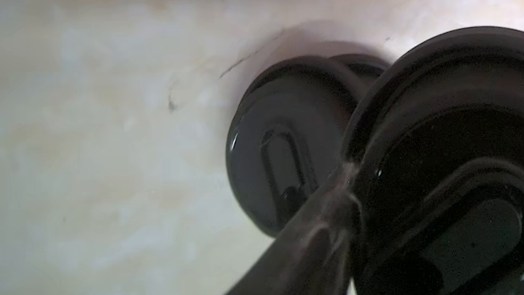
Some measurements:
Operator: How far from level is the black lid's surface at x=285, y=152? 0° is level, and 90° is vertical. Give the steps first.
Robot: Normal (right, down, forward): x=-0.64, y=0.33, z=-0.69
Up: x=-0.17, y=0.33, z=-0.93
Result: 31°
